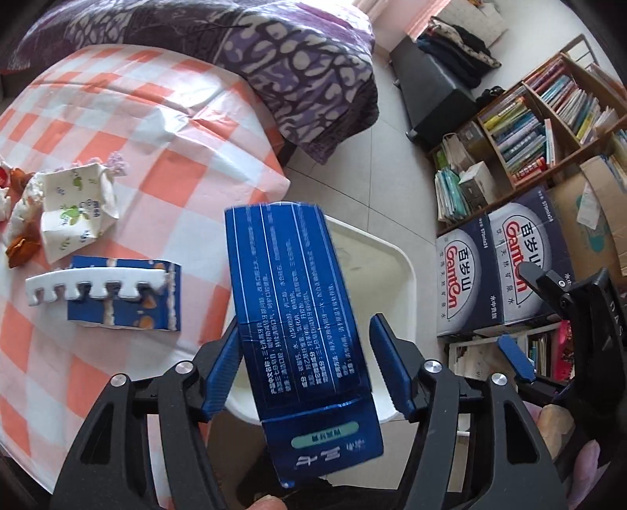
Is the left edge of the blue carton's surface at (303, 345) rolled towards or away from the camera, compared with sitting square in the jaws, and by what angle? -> 6° towards the camera
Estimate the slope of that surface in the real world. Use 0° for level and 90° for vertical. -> 19°
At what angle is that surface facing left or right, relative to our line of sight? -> 6° right
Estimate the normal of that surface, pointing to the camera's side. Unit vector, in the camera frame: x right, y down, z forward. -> x=0.14, y=-0.41, z=-0.90
